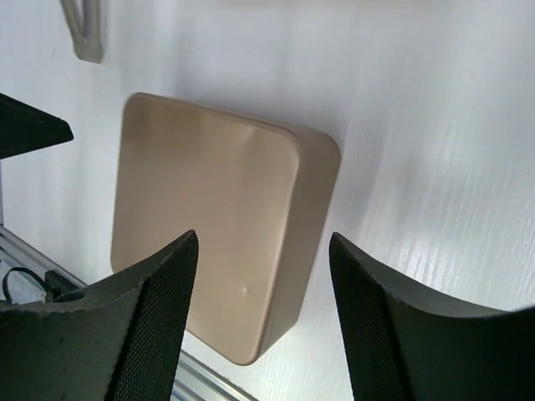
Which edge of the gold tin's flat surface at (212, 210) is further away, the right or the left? left
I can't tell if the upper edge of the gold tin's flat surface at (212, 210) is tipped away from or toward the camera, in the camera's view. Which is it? toward
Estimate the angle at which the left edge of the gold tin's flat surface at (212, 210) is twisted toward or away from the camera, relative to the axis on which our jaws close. away by 31 degrees
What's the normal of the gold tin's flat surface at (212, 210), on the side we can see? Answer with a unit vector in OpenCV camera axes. x=-0.52, y=0.14, z=-0.84
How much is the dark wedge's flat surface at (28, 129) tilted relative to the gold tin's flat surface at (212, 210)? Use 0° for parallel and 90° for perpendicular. 69 degrees
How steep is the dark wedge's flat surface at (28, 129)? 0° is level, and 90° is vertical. 70 degrees
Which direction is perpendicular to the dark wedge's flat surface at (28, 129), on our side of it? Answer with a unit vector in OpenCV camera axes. x=0.61, y=0.18, z=-0.77
